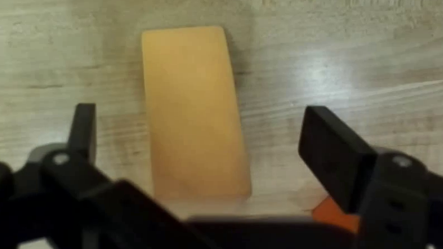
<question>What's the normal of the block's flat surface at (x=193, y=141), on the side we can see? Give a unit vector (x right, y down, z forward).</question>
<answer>[0.12, -0.38, -0.92]</answer>
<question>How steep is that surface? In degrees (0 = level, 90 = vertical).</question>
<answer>47 degrees</answer>
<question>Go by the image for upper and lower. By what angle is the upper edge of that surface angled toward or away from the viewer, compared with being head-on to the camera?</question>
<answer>Away by 20 degrees</answer>
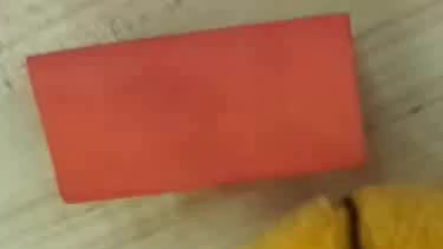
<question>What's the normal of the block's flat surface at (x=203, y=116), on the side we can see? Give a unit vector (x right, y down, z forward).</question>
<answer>[-0.09, 0.16, -0.98]</answer>
